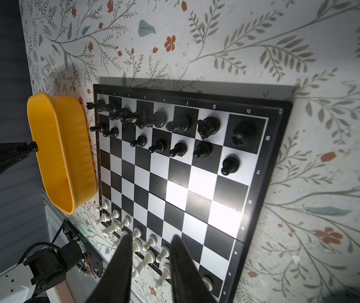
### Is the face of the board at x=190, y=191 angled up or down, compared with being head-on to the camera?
Down.

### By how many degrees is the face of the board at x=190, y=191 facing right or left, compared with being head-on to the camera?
30 degrees left.

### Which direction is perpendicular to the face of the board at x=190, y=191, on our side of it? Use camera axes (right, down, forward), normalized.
(-0.50, 0.24, -0.83)

